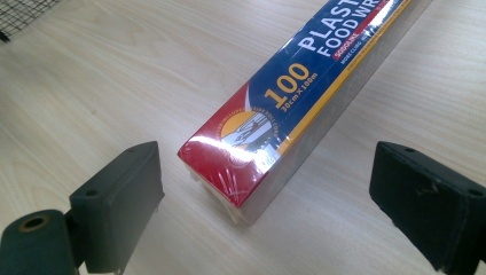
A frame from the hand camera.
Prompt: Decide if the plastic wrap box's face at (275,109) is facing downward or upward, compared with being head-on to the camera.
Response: up

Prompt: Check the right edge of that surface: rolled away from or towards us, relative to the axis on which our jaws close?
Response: towards

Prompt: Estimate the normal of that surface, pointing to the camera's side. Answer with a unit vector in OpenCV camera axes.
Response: (-0.15, -0.44, -0.88)

